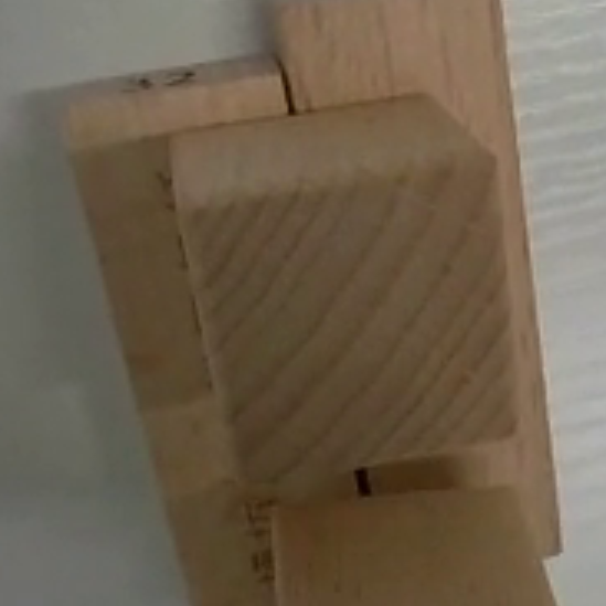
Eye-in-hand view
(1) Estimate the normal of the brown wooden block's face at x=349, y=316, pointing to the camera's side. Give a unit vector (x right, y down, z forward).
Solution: (0.07, 0.31, -0.95)
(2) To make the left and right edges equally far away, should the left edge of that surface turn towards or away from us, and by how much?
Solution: Turn it 6° away from us
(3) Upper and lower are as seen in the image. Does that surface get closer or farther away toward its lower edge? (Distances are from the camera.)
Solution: Farther away
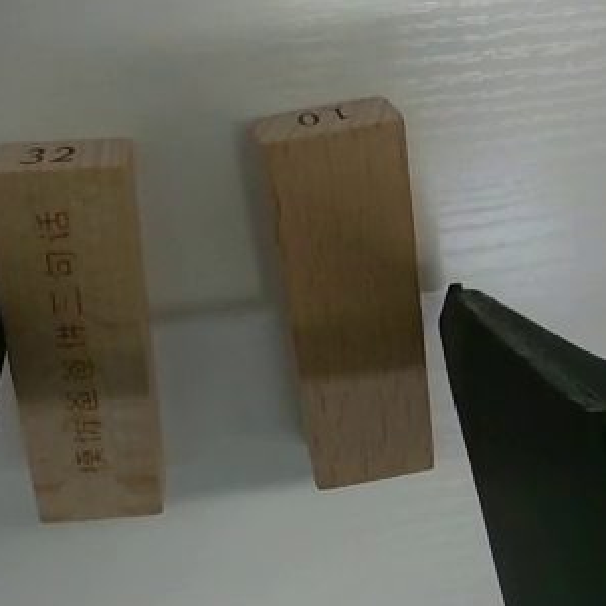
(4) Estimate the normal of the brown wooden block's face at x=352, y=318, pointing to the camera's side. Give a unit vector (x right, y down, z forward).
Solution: (0.13, 0.47, -0.87)
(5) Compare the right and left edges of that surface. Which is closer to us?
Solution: Left
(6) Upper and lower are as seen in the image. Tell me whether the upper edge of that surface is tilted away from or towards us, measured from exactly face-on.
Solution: Towards
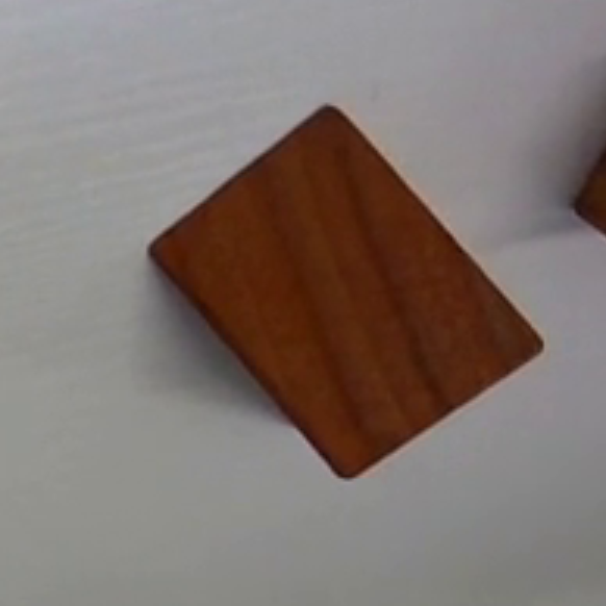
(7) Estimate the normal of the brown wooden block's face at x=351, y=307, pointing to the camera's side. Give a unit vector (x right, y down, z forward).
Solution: (0.15, 0.04, -0.99)
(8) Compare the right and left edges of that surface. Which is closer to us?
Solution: Left
